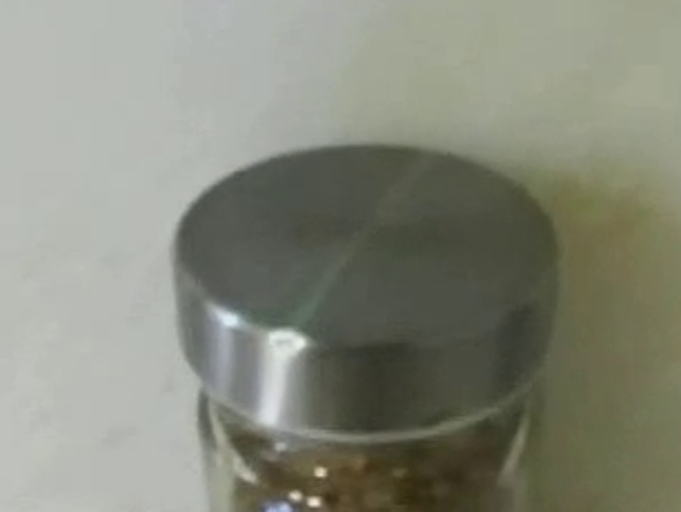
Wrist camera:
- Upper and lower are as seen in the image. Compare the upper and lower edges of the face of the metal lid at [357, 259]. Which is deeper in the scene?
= upper
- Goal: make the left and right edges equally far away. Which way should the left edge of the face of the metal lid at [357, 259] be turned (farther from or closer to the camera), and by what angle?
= 0 degrees
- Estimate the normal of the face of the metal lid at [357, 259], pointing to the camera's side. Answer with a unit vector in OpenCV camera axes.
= [-0.01, -0.85, -0.53]
